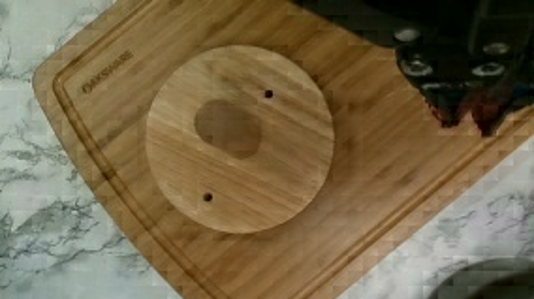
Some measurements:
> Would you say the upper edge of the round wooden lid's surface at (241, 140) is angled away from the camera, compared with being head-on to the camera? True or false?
True
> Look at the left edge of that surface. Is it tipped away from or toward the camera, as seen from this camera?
Away
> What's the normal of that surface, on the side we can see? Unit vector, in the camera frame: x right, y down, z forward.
(-0.18, -0.13, -0.97)
